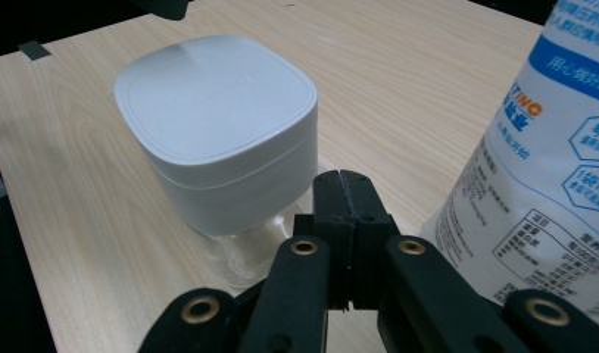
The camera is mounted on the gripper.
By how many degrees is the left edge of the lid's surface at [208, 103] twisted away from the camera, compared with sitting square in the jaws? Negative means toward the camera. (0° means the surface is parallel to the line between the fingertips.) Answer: 0
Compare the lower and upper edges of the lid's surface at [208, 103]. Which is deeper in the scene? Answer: the upper edge
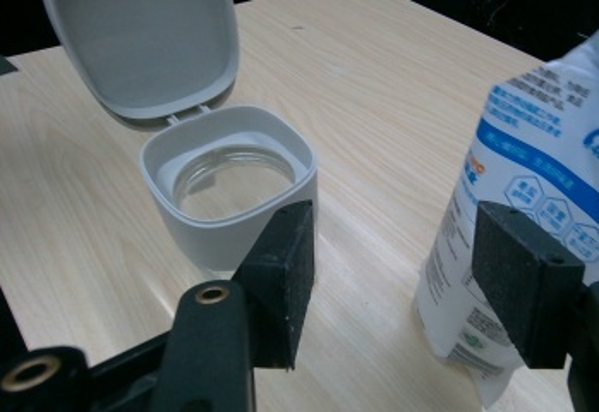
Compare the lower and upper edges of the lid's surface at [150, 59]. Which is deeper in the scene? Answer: the lower edge
